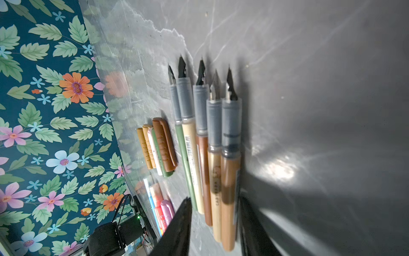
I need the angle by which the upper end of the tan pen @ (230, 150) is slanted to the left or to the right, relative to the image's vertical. Right by 1 degree
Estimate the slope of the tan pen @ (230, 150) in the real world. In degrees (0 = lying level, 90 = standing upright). 3 degrees
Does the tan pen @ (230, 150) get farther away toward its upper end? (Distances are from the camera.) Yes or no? No
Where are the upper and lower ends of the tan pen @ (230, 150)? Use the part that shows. (232, 67) and (228, 251)
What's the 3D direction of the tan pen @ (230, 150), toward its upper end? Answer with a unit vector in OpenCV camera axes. (-0.03, -0.95, -0.31)
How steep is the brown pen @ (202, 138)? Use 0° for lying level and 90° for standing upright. 3 degrees
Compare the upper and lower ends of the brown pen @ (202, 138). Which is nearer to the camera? Upper
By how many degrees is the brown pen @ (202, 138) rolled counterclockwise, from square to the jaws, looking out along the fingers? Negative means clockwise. 2
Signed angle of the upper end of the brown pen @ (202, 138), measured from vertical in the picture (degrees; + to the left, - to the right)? 3
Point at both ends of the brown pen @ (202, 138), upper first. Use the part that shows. (198, 59) and (208, 226)
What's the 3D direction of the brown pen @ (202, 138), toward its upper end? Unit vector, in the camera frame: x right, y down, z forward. (-0.06, -0.96, -0.29)
